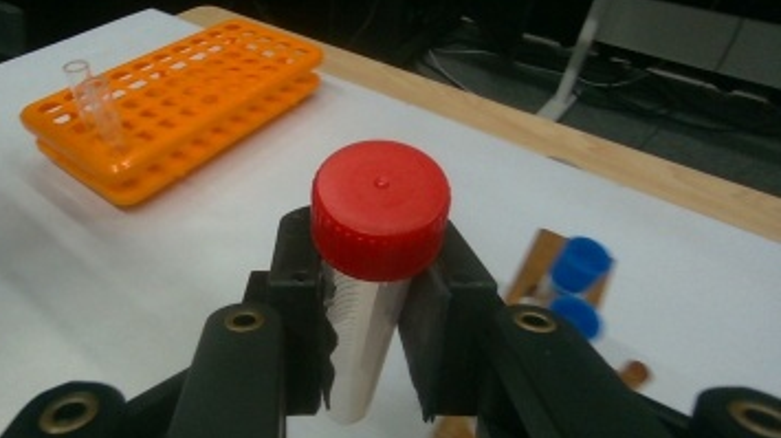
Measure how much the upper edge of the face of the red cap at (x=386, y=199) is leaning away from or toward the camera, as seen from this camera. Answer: 35 deg away.
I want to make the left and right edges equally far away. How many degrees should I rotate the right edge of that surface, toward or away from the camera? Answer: Turn it 11 deg toward the camera.
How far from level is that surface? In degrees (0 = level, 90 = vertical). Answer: 14 deg.
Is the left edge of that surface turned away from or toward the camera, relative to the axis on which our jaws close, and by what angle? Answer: 2 deg toward.
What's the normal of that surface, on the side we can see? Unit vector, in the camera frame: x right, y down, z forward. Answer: [0.17, -0.53, -0.83]
